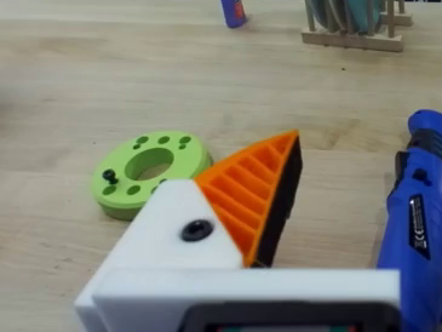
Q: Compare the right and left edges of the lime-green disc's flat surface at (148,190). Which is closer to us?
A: right
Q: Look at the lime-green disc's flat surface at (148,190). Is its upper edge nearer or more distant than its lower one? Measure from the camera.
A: more distant
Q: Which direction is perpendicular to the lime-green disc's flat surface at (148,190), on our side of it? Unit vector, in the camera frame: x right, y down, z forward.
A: x=-0.26, y=-0.70, z=-0.67
